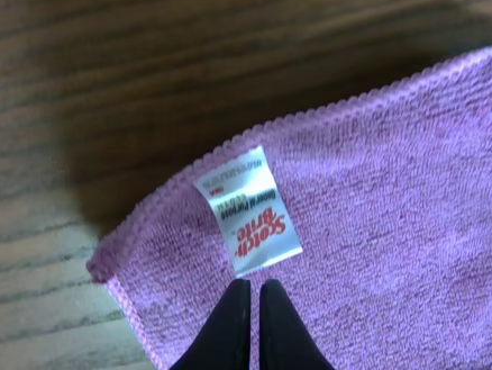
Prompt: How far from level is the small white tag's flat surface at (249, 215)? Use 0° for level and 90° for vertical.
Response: 4°

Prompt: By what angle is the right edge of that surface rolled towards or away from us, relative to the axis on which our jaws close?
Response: 13° away

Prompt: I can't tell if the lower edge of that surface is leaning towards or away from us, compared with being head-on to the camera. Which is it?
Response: Away

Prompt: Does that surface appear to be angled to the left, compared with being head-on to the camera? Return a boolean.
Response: False

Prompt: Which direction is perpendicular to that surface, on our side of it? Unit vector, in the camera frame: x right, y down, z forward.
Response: [0.21, 0.28, -0.94]

